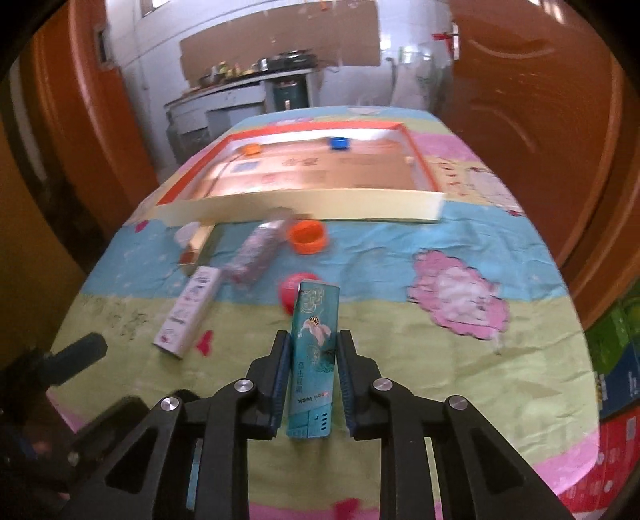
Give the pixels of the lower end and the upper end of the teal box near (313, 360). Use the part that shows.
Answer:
(305, 438) and (320, 281)
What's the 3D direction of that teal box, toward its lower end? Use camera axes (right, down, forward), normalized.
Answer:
[-0.08, 0.93, -0.37]
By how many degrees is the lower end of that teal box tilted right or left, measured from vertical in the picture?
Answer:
left by 5°
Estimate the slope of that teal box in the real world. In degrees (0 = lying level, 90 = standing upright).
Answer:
22°
